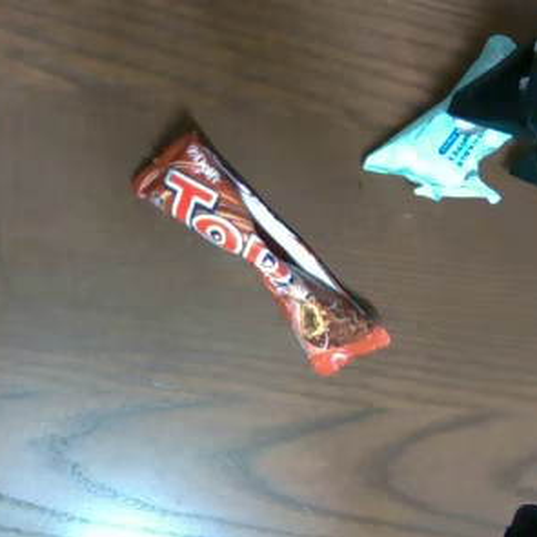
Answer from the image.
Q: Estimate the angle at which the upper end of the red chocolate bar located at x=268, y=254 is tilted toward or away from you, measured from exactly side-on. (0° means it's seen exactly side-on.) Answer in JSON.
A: {"direction": "toward", "degrees": 16}
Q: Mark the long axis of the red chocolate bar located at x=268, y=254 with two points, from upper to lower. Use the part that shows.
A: x=164, y=145 and x=370, y=362
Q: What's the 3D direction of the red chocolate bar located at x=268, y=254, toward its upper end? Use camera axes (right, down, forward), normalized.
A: [-0.66, -0.69, -0.28]
